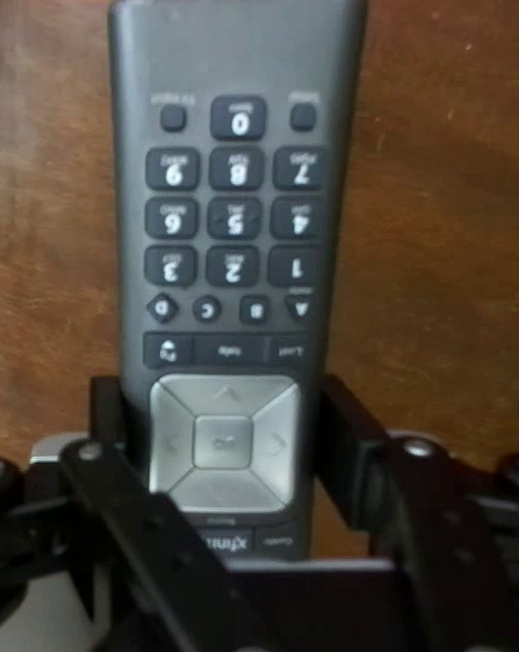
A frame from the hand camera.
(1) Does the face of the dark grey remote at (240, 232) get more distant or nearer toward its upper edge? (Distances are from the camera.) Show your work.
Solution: Normal (right, down, forward): [0.20, 0.28, -0.94]
Result: nearer
